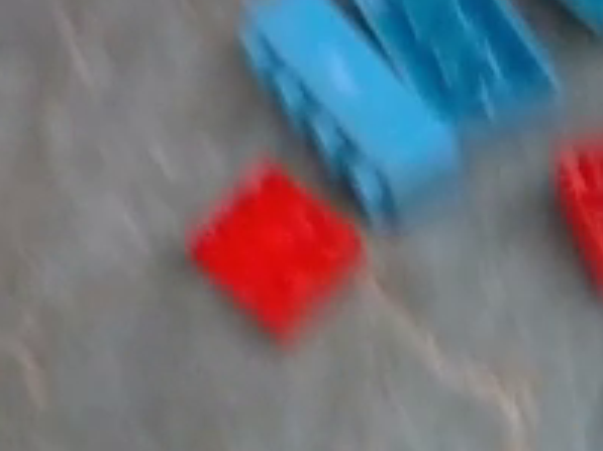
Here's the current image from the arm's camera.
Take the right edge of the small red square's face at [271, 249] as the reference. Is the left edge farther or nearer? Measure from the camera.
farther

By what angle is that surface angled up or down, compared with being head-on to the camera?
20° up

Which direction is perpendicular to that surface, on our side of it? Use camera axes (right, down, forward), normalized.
(-0.14, -0.36, -0.92)

